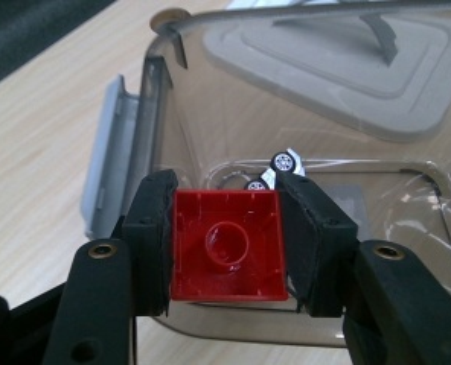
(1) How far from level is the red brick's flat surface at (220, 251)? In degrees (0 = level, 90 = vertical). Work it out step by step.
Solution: Normal (right, down, forward): x=0.08, y=-0.44, z=-0.89
Up: x=-0.02, y=-0.47, z=-0.88
Result: 6 degrees
